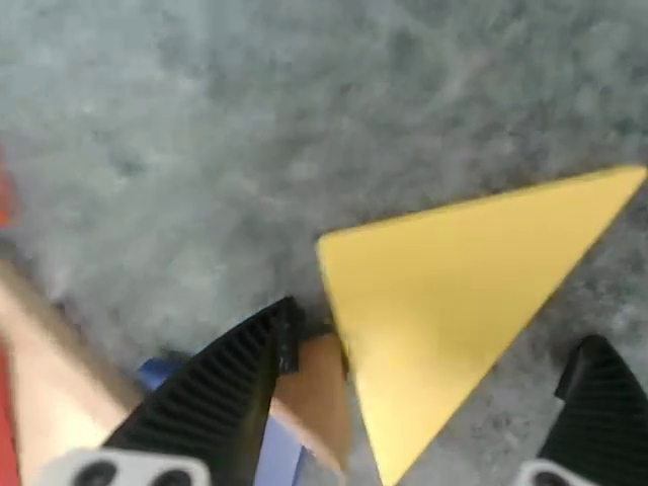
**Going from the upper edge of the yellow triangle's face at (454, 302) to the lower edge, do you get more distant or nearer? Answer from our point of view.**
More distant.

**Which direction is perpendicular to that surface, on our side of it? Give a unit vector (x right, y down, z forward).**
(-0.14, 0.32, -0.94)

